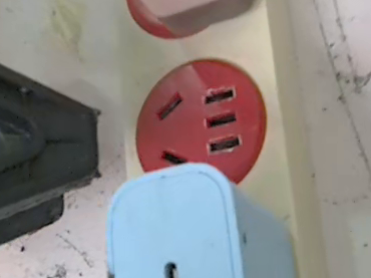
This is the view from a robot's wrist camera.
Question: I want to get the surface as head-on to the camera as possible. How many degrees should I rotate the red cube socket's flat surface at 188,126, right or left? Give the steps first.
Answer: Normal (right, down, forward): x=-0.38, y=-0.27, z=-0.88
Result: Turn it 23 degrees right.

